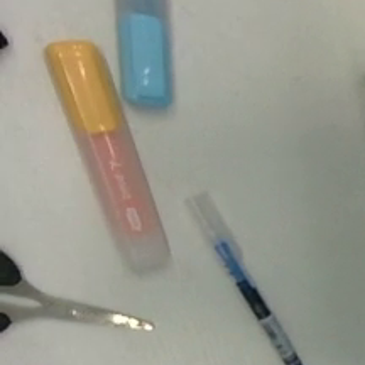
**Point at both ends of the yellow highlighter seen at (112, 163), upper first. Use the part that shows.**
(68, 42) and (150, 270)

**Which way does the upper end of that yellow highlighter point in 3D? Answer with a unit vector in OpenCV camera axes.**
x=-0.23, y=-0.97, z=-0.11

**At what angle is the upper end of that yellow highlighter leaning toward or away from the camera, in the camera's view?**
Toward the camera by 4 degrees.

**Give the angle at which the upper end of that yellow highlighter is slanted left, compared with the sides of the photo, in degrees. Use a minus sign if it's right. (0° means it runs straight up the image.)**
20

